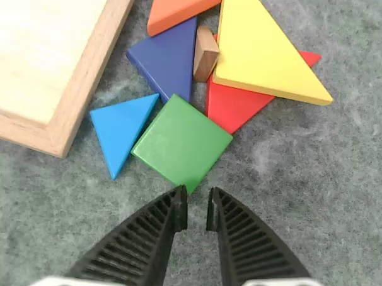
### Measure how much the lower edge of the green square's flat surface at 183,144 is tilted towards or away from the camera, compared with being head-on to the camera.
7° towards.

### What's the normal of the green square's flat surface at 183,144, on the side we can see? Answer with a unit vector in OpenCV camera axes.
x=0.12, y=-0.12, z=-0.99

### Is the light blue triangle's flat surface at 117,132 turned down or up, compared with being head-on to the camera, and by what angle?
10° up.

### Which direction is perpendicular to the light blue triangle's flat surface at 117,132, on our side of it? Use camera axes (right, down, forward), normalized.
x=0.18, y=-0.14, z=-0.97

